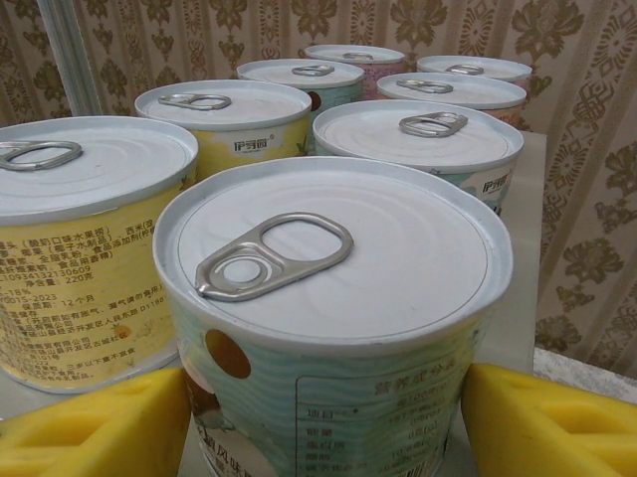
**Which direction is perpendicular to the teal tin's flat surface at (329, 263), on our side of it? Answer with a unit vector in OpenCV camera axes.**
(0.01, -0.85, -0.53)

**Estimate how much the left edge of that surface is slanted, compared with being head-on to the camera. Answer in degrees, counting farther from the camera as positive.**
-2

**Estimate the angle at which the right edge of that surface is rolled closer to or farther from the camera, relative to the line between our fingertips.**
Farther by 1°

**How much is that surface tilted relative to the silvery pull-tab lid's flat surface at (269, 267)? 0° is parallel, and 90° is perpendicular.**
2°

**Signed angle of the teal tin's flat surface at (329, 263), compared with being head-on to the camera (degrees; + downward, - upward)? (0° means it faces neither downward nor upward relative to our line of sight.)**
-54

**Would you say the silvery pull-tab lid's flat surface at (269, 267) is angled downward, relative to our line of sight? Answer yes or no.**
No

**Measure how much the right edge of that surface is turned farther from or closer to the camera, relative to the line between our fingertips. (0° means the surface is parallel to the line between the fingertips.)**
Farther by 1°

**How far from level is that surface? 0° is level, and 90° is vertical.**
2°

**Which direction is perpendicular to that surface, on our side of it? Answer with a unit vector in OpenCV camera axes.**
(0.01, -0.86, -0.51)

